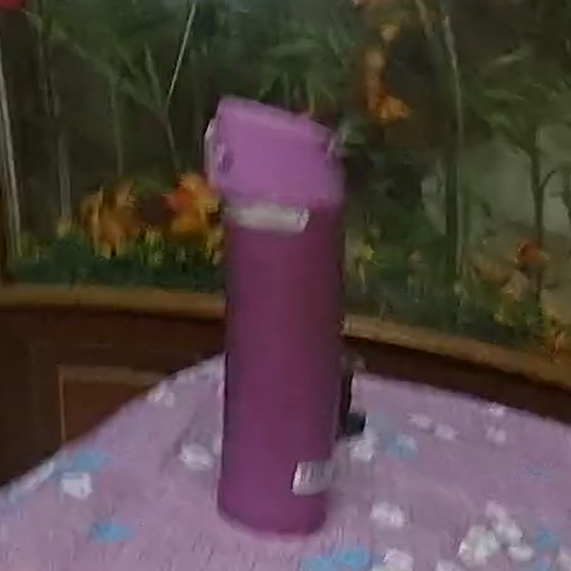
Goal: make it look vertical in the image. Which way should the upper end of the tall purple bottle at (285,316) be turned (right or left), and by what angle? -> 0 degrees
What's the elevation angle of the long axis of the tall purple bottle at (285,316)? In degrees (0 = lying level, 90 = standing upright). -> 88 degrees
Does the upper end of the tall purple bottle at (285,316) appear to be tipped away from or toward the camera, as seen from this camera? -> toward
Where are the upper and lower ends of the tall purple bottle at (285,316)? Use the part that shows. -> (275,102) and (273,532)
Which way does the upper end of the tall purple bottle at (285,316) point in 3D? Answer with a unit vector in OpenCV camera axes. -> x=0.06, y=-0.99, z=-0.10
